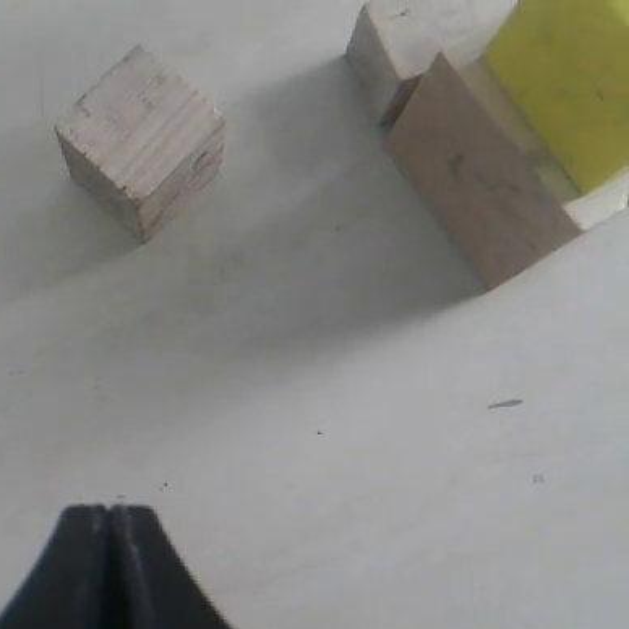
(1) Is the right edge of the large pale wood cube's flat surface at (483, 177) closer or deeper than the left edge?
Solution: closer
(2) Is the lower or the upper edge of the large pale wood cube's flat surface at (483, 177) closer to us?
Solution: upper
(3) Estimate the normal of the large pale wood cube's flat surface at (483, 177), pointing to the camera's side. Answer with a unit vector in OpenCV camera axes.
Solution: [-0.81, 0.52, -0.27]
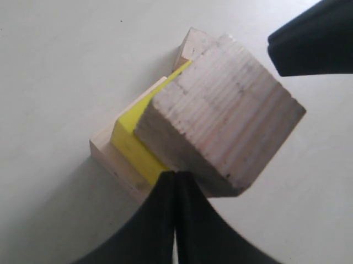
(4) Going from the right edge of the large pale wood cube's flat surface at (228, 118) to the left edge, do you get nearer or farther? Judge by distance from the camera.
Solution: nearer
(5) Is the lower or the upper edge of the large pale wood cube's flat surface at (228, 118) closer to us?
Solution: lower
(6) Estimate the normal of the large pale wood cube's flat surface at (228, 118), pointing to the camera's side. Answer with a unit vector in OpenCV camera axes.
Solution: [0.28, -0.22, -0.93]
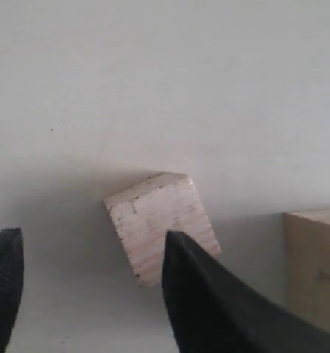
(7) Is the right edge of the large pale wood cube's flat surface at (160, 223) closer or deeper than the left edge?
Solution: deeper
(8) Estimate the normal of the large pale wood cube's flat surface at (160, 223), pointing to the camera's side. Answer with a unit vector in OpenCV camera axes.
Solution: [0.25, 0.03, -0.97]
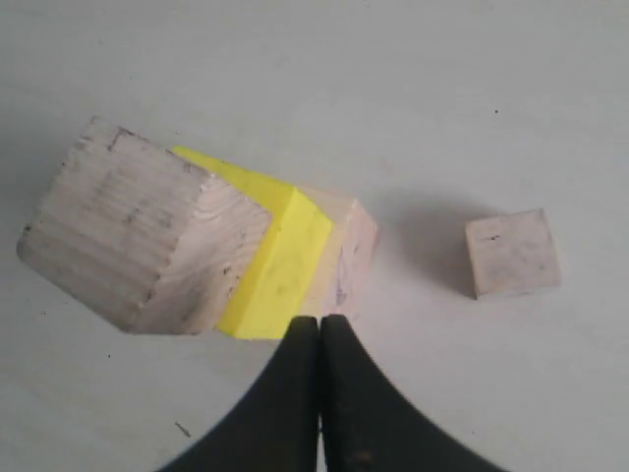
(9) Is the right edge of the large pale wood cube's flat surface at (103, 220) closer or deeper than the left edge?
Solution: closer
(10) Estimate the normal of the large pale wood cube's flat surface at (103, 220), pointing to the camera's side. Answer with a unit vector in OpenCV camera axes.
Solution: [-0.28, -0.20, -0.94]
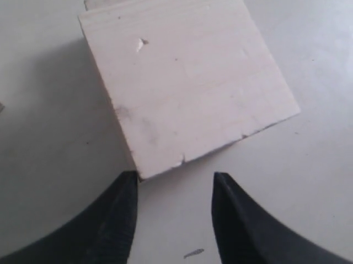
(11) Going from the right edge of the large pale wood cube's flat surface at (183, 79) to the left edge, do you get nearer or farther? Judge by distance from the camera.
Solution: nearer
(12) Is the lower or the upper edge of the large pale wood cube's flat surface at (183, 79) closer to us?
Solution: lower
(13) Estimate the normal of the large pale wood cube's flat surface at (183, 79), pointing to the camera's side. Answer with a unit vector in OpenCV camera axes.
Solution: [0.17, -0.20, -0.96]
